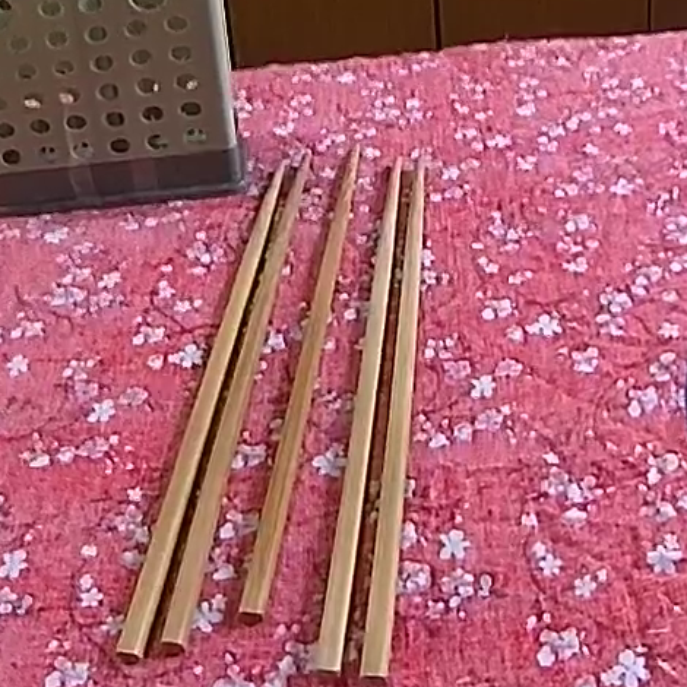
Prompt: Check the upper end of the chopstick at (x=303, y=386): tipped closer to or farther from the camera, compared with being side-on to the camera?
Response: farther

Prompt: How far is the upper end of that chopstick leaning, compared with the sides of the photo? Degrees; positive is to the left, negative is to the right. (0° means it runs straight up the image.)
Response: -13

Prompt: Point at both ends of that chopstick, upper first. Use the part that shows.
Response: (x=355, y=145) and (x=248, y=623)

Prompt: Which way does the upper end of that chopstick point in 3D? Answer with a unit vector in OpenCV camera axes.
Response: [0.12, -0.67, 0.73]

